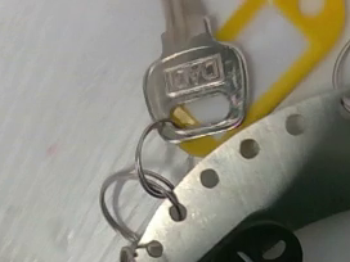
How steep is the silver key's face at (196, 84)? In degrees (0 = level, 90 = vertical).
1 degree.
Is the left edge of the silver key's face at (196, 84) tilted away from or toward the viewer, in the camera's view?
Away.
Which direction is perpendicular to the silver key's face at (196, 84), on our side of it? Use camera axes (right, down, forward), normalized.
[-0.26, 0.04, -0.97]
